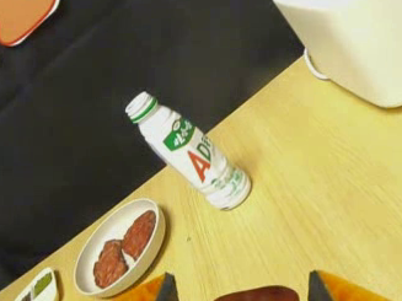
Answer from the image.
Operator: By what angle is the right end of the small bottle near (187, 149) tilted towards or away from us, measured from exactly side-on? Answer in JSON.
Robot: {"direction": "away", "degrees": 15}
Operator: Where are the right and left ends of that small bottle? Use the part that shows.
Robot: (243, 199) and (133, 98)
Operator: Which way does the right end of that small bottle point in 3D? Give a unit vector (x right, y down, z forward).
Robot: x=0.66, y=0.70, z=0.28
